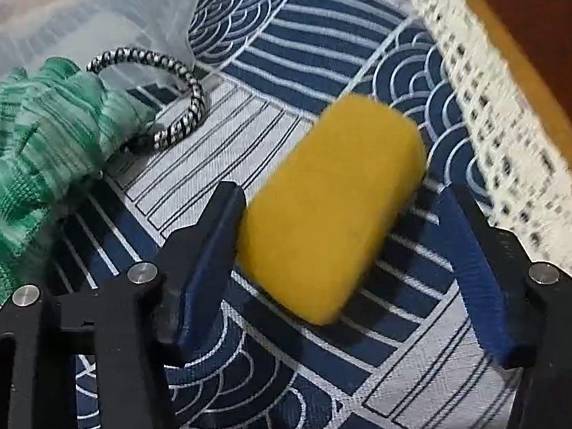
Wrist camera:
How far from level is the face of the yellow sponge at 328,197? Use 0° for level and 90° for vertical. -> 12 deg
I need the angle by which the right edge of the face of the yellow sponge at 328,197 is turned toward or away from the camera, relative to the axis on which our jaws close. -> 0 deg
